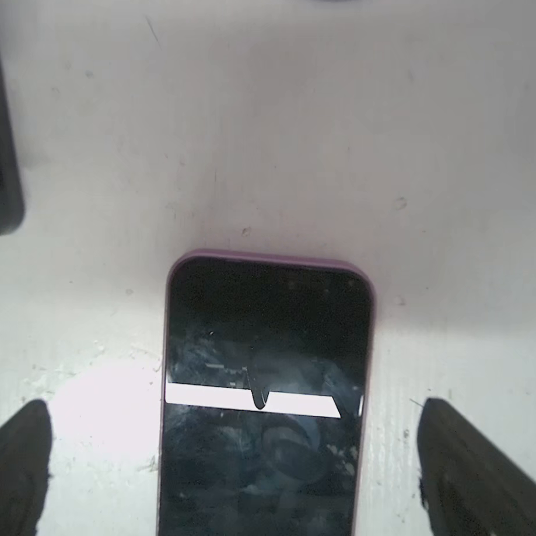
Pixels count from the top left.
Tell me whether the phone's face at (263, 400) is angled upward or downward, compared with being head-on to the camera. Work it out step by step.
Normal (right, down, forward): (0.01, 0.20, -0.98)
Result: downward
